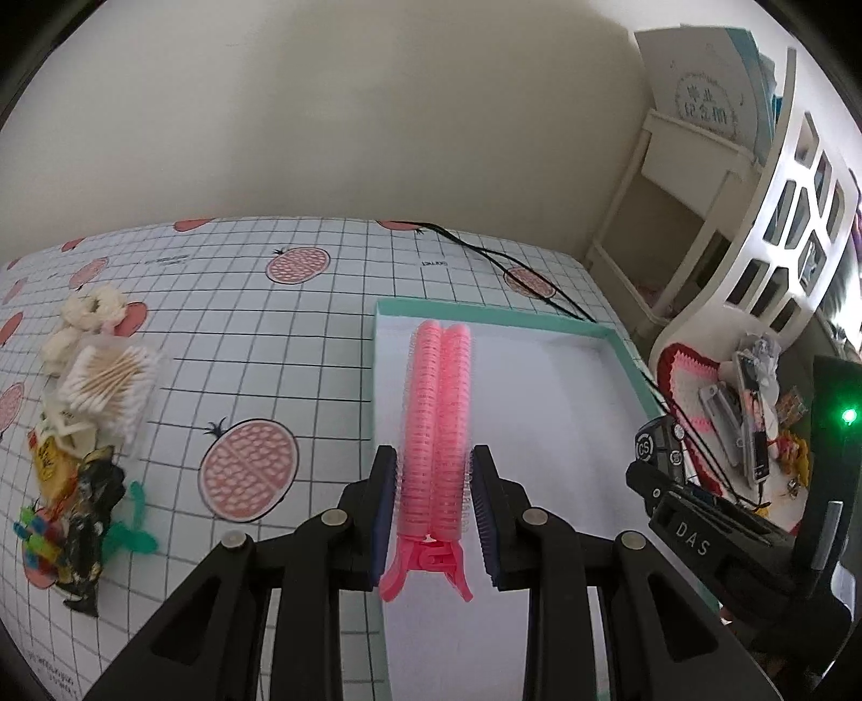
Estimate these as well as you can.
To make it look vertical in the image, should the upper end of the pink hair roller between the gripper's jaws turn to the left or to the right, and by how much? turn it to the left by 3°
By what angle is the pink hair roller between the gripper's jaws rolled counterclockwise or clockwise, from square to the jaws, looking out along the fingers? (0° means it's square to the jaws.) clockwise by 4°
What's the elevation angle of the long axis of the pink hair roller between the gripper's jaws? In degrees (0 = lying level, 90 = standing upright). 16°
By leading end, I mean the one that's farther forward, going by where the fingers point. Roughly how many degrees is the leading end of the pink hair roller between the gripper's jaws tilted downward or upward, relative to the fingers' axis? upward by 50°
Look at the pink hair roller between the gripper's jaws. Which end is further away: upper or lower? the upper end
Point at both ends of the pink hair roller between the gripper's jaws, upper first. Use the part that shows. (440, 321) and (427, 604)
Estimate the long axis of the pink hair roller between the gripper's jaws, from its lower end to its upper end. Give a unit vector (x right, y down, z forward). x=0.05, y=-0.88, z=0.47
